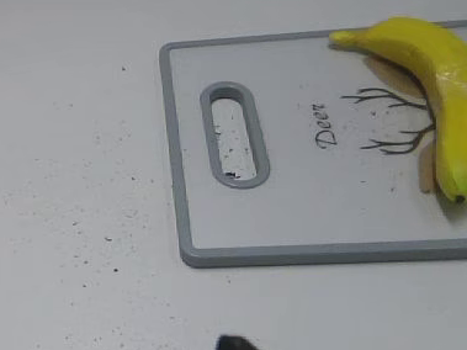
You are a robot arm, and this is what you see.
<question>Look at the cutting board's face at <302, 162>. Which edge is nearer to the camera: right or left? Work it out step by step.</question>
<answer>Normal (right, down, forward): x=0.08, y=-0.67, z=-0.74
Result: left</answer>
